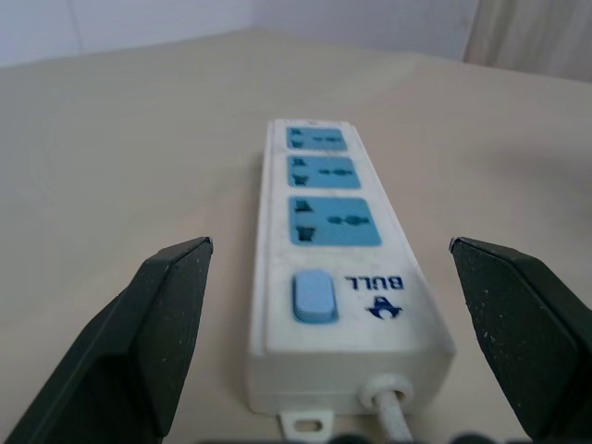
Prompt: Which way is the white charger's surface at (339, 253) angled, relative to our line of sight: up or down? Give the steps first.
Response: Normal (right, down, forward): x=0.04, y=-0.82, z=-0.58
Result: Up

